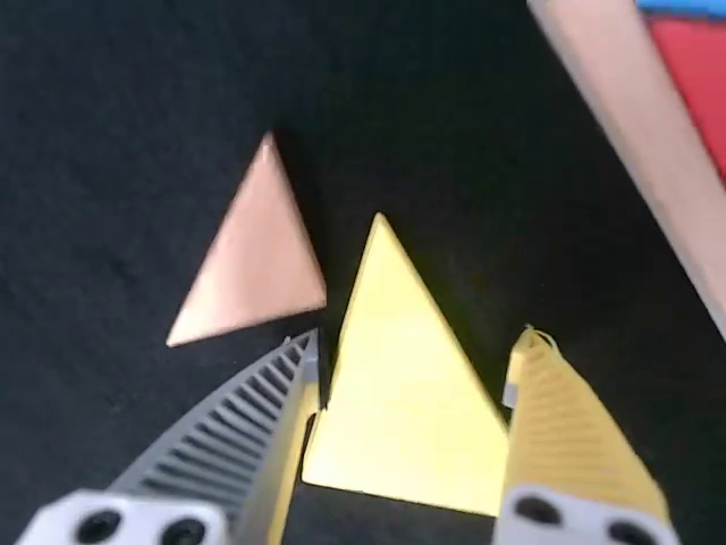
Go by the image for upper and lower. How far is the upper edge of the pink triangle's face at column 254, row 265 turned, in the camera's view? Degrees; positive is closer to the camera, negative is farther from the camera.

25

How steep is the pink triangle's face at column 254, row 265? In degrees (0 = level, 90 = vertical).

4 deg.

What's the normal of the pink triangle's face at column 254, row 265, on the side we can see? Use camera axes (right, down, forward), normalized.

x=-0.01, y=0.43, z=-0.90

